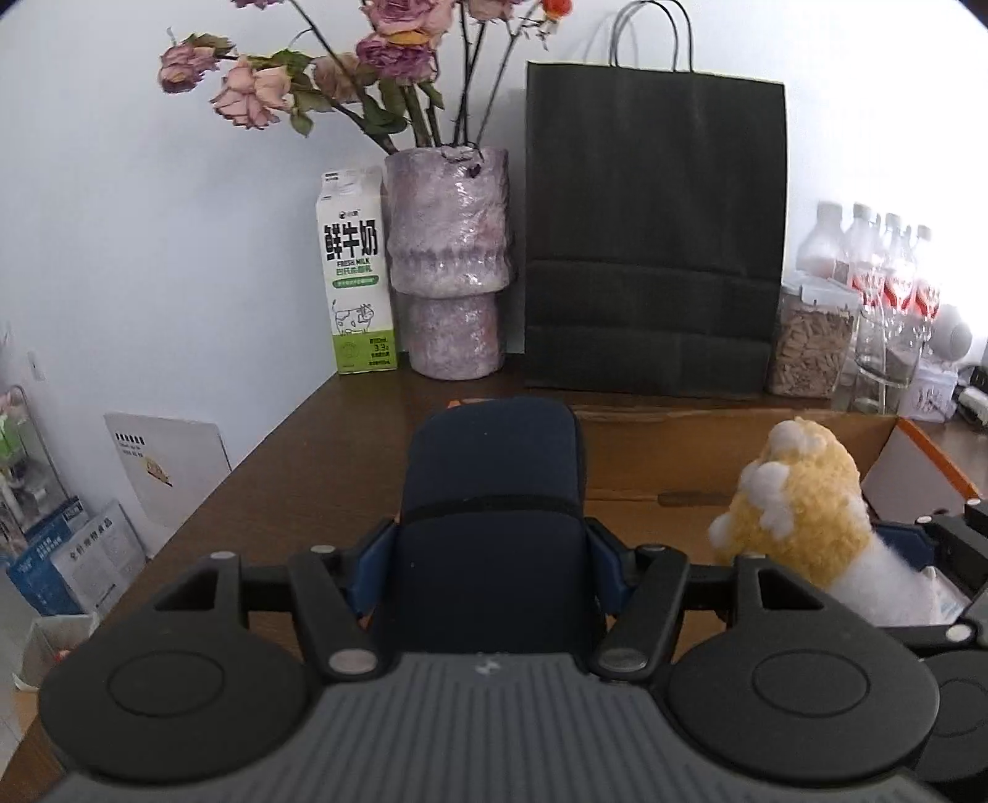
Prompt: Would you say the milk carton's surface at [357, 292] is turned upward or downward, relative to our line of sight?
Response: down

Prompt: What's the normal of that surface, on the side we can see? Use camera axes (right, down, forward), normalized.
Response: (0.08, 0.42, -0.90)

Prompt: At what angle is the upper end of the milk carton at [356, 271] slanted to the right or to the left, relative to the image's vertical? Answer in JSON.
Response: {"direction": "left", "degrees": 4}

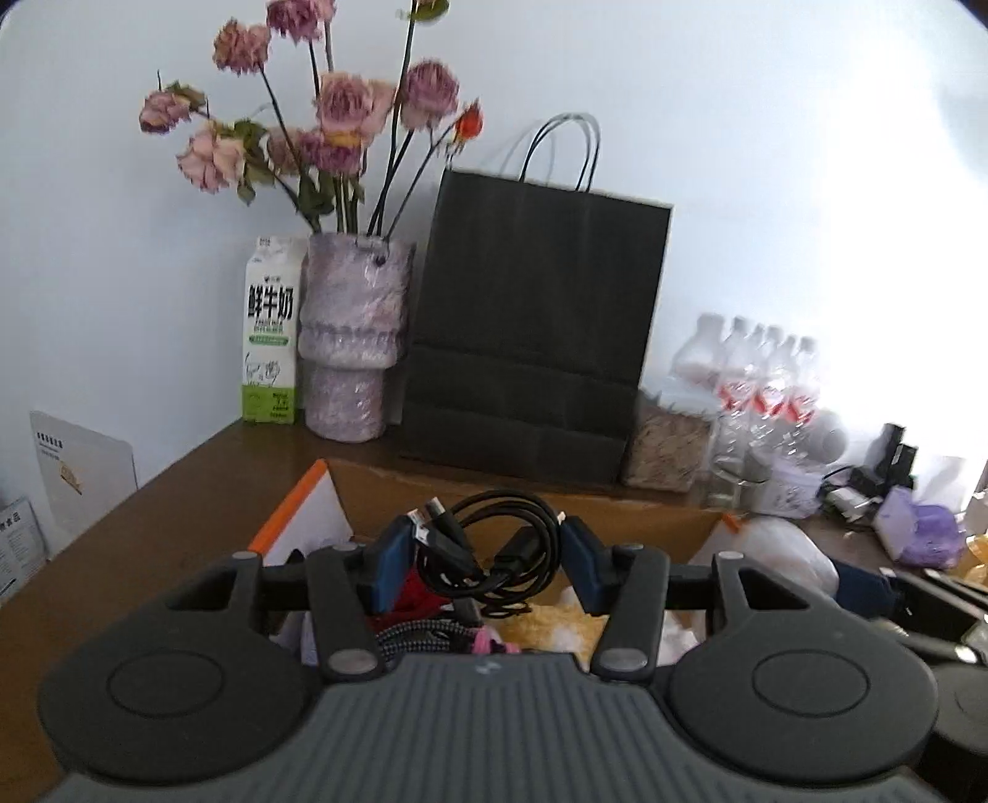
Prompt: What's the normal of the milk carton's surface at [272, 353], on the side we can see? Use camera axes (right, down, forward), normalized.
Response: (0.20, 0.29, -0.93)

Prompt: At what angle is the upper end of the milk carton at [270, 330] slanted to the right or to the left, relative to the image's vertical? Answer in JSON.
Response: {"direction": "right", "degrees": 1}

